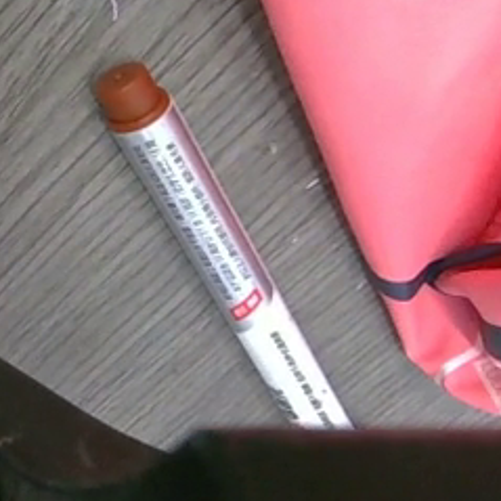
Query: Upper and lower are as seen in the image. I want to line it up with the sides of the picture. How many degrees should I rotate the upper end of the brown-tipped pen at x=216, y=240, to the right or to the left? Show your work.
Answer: Ends: upper x=115, y=64; lower x=327, y=437
Result: turn it 30° right
